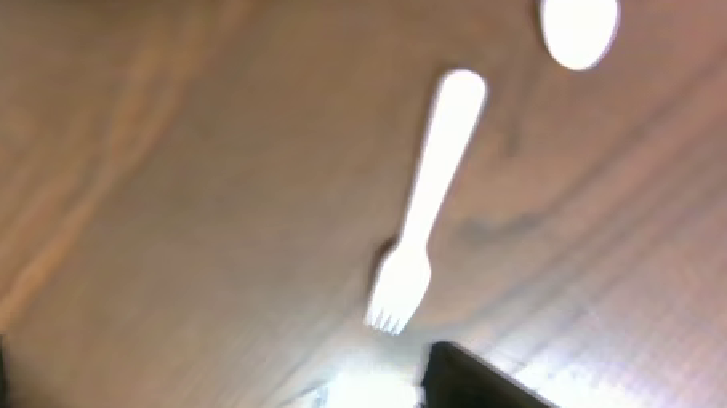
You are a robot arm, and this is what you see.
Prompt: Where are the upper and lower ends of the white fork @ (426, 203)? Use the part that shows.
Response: (467, 70) and (386, 332)

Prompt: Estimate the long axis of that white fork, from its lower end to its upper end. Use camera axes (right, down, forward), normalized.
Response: [0.28, -0.96, -0.08]

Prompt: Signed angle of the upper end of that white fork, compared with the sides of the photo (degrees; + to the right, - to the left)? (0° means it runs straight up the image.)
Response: 17

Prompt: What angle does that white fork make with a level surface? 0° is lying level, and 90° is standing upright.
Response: 1°

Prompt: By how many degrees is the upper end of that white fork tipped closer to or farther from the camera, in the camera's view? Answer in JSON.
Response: {"direction": "closer", "degrees": 3}

